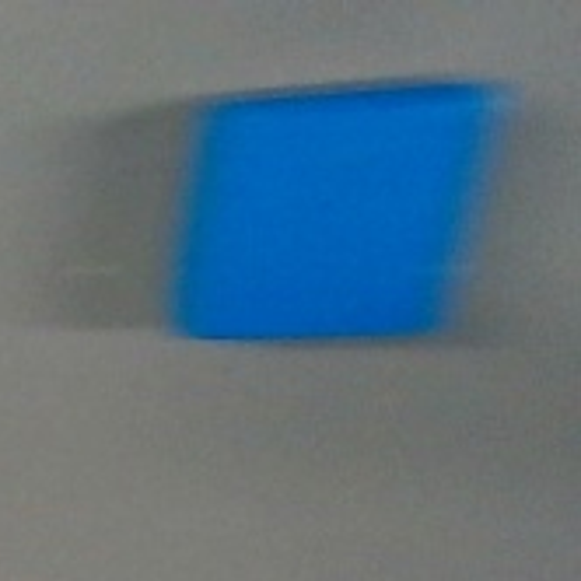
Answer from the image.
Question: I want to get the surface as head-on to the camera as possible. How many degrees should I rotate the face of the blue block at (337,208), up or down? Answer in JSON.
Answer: {"turn": "up", "degrees": 5}

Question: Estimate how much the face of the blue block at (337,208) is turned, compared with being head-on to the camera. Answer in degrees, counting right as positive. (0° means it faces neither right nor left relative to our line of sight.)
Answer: 9

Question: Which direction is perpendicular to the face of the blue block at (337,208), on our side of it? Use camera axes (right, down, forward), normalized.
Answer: x=0.14, y=0.13, z=-0.98

